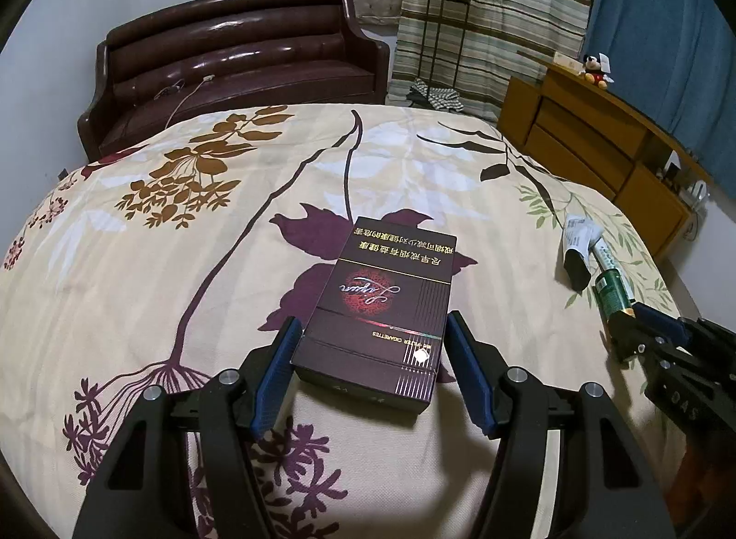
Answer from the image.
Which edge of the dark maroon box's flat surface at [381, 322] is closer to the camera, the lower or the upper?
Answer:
Lower.
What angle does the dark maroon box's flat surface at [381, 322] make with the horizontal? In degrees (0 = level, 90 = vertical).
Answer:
5°.
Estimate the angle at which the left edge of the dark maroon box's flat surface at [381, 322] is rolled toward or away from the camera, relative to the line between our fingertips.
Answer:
0°.
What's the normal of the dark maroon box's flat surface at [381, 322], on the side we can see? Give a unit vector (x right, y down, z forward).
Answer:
(0.00, -0.61, -0.79)
